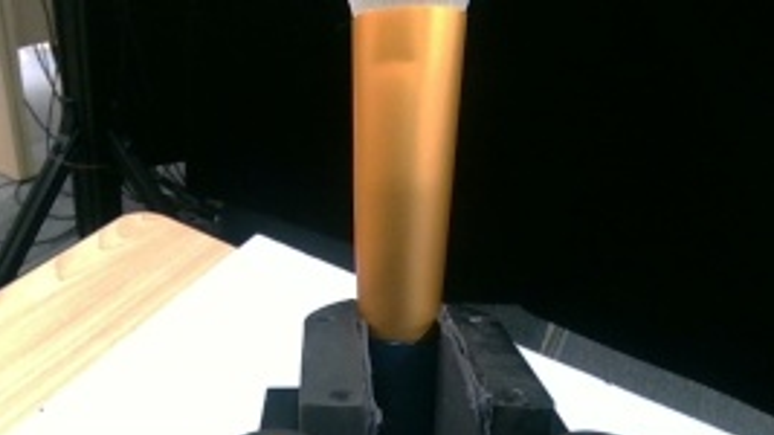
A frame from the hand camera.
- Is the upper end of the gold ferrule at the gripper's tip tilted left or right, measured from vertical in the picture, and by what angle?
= 3° right.
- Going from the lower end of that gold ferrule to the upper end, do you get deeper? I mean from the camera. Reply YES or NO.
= NO
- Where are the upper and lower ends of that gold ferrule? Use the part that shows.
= (412, 6) and (396, 340)
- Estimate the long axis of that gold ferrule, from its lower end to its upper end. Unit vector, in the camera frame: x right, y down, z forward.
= x=0.03, y=-0.97, z=-0.26
